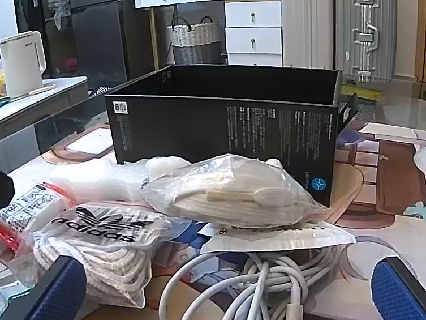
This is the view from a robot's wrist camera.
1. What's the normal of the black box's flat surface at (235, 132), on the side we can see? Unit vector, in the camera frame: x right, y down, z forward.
[-0.37, 0.40, -0.84]
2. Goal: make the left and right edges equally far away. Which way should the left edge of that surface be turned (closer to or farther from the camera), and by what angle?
turn it 19° closer to the camera
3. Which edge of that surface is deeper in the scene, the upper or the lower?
the lower edge
